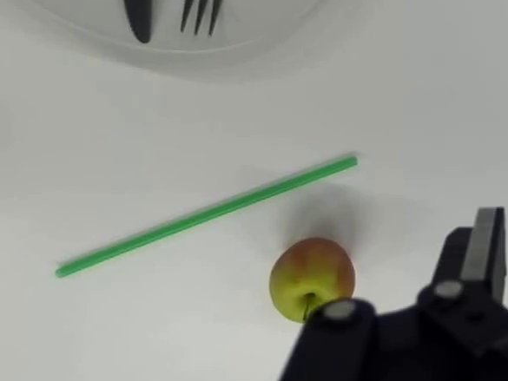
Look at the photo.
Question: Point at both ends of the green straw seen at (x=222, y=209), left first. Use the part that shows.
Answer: (x=54, y=272) and (x=357, y=158)

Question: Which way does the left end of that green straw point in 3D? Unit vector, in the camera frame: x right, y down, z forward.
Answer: [-0.87, 0.36, 0.34]

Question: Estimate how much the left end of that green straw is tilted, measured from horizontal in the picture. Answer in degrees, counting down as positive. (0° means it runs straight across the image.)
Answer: 21

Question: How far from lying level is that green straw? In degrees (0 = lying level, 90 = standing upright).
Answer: 0°

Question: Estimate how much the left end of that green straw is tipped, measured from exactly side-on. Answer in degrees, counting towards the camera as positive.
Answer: -24

